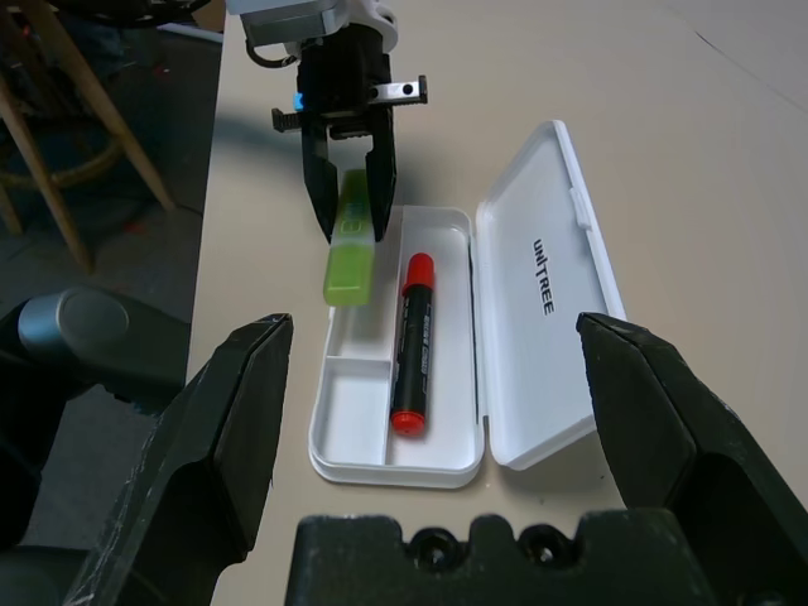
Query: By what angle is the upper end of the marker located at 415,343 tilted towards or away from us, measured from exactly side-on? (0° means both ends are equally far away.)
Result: 38 deg away
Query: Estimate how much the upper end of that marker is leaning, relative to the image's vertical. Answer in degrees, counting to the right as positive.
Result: 5
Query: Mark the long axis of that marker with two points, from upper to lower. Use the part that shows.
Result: 422,253 and 407,436
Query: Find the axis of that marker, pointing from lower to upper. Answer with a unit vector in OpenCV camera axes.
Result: (0.08, -0.75, 0.65)
